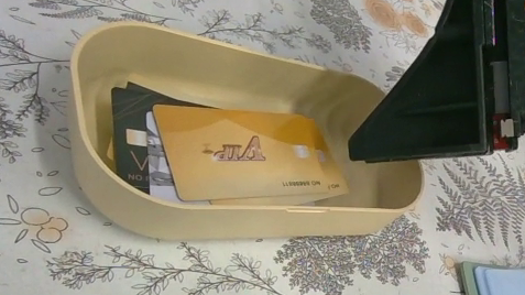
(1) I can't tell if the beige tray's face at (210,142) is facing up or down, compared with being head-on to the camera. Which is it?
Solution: up
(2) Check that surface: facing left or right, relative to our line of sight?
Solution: right
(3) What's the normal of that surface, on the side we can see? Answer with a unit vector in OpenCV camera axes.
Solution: x=0.36, y=-0.54, z=-0.76
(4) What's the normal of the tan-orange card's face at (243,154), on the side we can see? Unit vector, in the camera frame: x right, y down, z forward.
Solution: x=0.37, y=-0.53, z=-0.76
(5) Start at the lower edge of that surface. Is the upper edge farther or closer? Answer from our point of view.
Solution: farther
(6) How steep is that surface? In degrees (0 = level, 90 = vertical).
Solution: 1 deg
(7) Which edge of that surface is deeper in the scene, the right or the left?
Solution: the right edge
